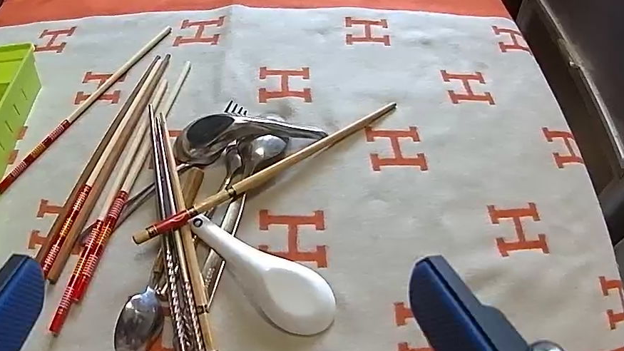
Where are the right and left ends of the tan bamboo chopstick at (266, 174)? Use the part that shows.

(396, 103) and (133, 241)

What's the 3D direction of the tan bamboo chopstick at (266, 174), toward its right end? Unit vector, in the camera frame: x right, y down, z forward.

x=0.78, y=-0.43, z=0.46

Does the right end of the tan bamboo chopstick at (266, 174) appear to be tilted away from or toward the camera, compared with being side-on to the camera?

away from the camera

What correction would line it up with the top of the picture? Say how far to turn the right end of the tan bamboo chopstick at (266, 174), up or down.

turn it down by 28 degrees

